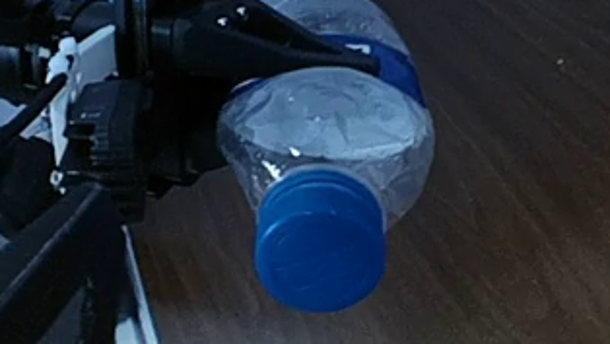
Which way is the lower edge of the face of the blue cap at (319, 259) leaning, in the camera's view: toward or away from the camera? away
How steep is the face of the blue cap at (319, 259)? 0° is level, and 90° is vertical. 56°
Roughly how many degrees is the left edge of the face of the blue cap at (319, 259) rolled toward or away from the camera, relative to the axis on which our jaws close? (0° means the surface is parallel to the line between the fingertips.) 5° toward
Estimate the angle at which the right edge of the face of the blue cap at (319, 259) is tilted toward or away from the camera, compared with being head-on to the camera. 0°
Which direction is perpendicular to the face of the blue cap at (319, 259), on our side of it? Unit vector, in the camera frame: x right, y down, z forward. [-0.03, 0.37, -0.93]
